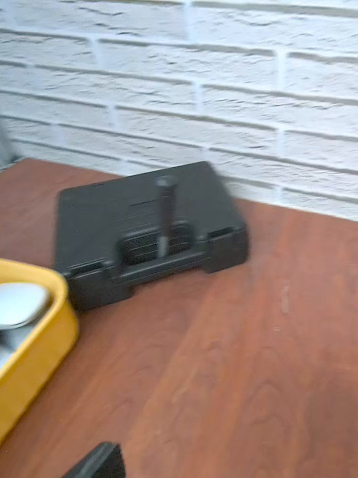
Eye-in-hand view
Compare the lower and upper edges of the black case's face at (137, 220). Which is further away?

upper

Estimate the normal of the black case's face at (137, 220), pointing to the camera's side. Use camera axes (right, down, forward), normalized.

(-0.18, -0.78, -0.60)

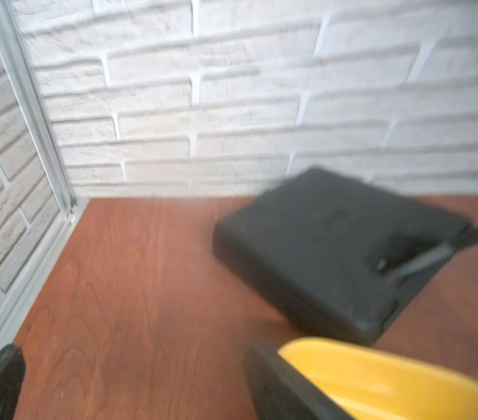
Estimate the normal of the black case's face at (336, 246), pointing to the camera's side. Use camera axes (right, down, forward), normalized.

(0.15, -0.82, -0.56)

